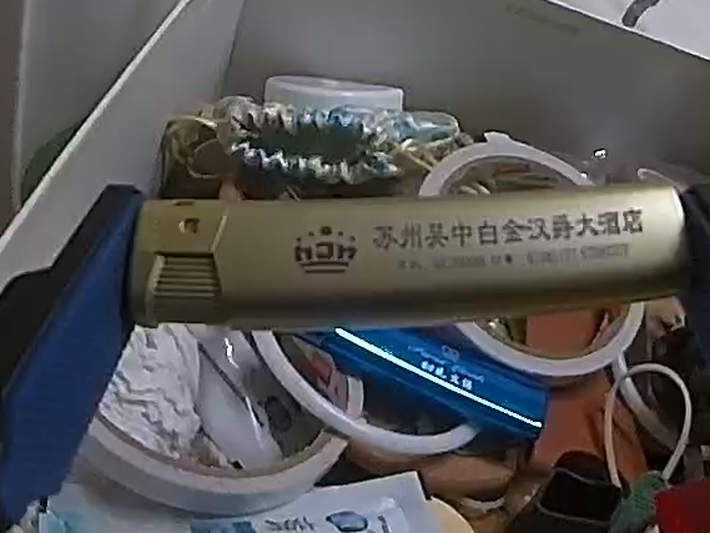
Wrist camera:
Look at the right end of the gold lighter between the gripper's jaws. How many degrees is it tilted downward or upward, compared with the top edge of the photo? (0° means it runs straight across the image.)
2° up

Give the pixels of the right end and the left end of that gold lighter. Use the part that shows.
(687,239) and (129,262)

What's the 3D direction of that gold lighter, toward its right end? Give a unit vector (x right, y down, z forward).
x=1.00, y=-0.03, z=-0.04

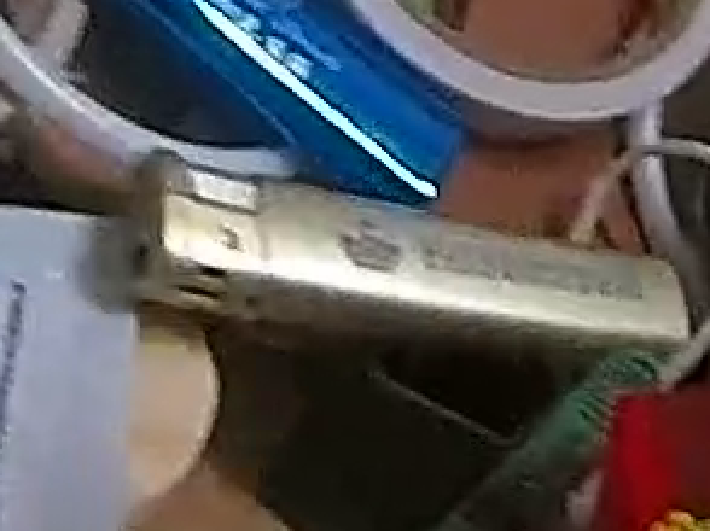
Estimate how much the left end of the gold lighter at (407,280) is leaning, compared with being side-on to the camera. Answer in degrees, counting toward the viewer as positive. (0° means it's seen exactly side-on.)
32

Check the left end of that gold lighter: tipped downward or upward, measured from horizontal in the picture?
up

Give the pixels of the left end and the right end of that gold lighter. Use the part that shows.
(125,224) and (692,316)

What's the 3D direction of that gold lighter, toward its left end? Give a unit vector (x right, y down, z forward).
x=-0.86, y=-0.17, z=-0.49

